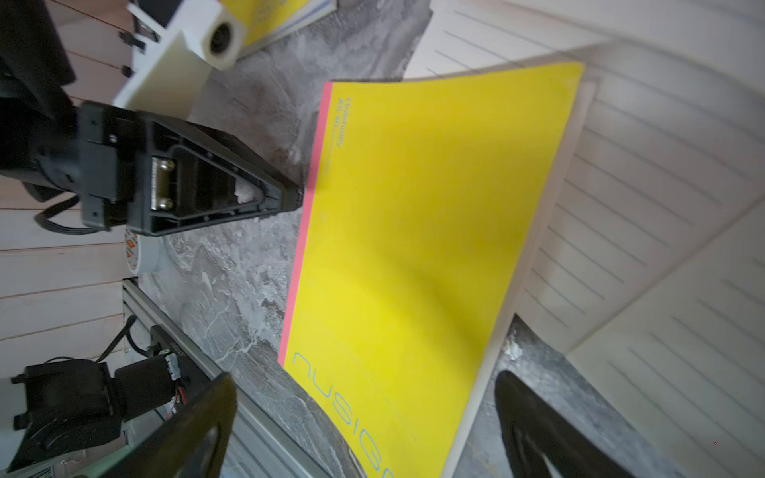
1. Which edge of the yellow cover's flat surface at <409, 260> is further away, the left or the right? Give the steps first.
Normal (right, down, forward): x=-0.57, y=0.07, z=-0.82
Result: Left
